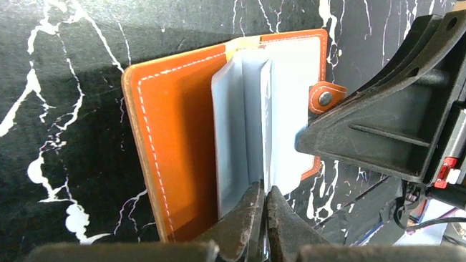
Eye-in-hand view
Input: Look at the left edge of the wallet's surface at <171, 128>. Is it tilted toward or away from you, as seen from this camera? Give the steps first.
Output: Normal (right, down, forward): [0.70, 0.14, -0.70]
Result: Toward me
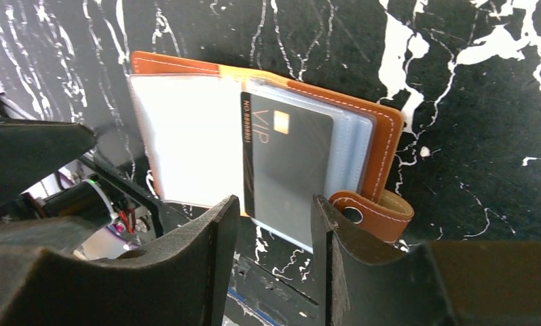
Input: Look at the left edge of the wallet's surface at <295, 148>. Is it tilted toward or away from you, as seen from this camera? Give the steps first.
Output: Normal (right, down, forward): [-0.56, 0.44, -0.70]
Result: Away from me
